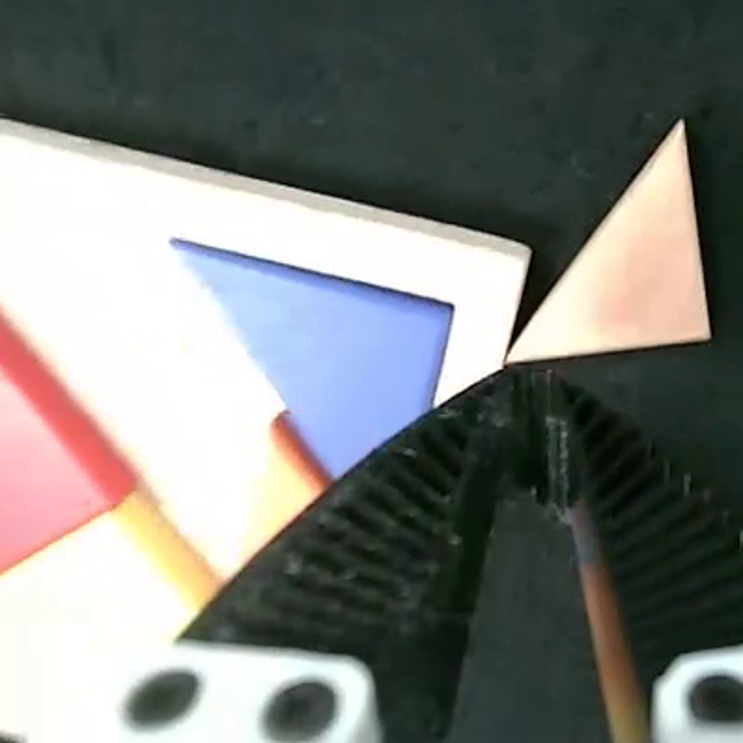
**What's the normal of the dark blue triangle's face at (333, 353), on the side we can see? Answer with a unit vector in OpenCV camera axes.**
[-0.26, 0.38, -0.89]

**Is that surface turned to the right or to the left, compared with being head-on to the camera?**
Left

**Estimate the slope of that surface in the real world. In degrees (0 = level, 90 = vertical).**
1°

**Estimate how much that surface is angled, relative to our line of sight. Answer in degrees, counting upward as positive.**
-22

